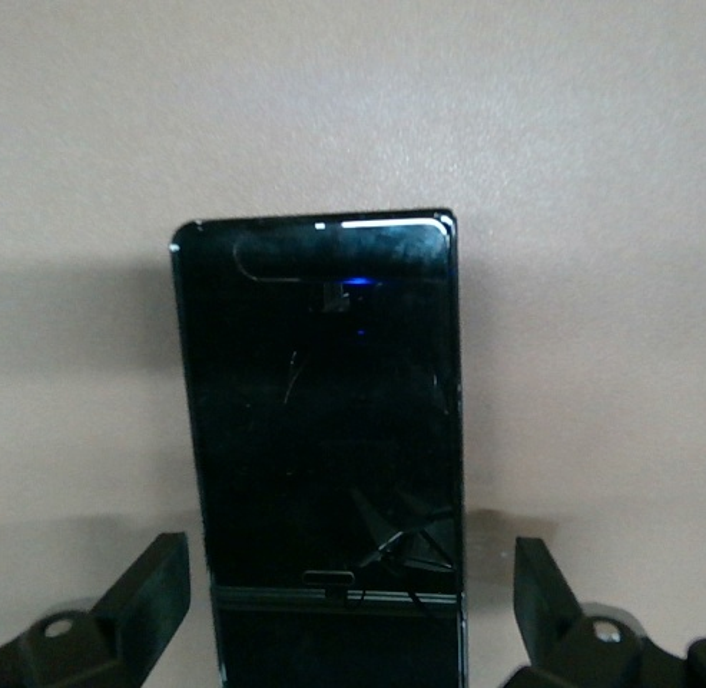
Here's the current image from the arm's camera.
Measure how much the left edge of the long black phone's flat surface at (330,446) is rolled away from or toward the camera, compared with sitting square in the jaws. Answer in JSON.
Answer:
{"direction": "away", "degrees": 2}
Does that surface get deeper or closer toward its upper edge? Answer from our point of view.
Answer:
Closer.
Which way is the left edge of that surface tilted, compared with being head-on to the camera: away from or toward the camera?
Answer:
Away.
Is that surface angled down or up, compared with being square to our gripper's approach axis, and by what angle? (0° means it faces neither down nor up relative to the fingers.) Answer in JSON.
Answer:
{"direction": "down", "degrees": 4}
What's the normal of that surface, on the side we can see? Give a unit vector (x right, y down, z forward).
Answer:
[-0.10, 0.19, -0.98]
